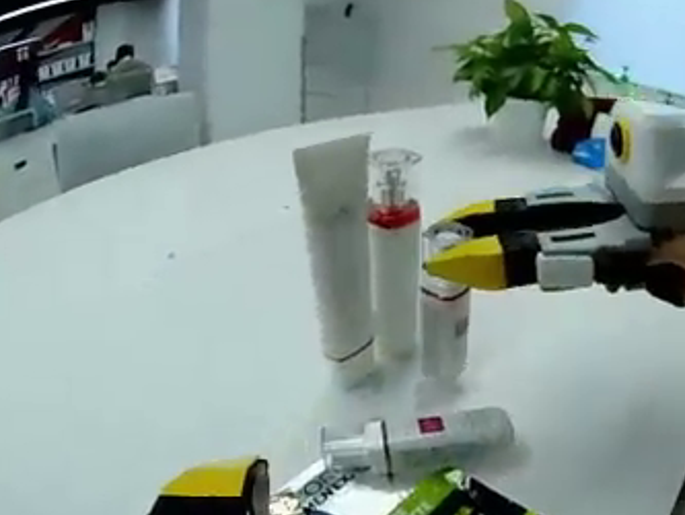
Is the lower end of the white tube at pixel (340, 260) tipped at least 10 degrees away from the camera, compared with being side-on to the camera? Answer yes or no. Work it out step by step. Ends: lower (354, 383); upper (332, 137)
Axis, upper to lower (right, down, forward): (0.08, 0.89, 0.44)
Result: Yes
